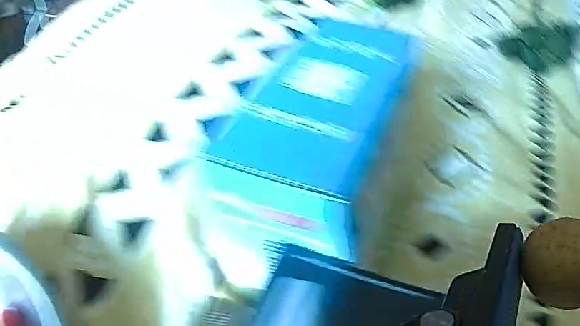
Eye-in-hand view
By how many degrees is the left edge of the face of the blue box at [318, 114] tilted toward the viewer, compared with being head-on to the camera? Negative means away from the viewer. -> -1
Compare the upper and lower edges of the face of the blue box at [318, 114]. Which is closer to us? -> Lower.
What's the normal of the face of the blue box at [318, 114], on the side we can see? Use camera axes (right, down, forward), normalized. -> x=-0.07, y=-0.74, z=-0.67
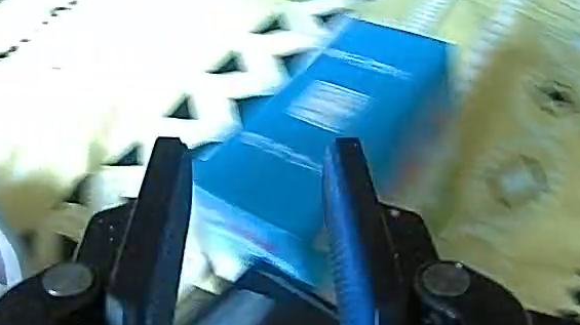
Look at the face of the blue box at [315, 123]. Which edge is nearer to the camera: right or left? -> Right.
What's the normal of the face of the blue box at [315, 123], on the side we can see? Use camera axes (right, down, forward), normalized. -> x=-0.15, y=-0.68, z=-0.72
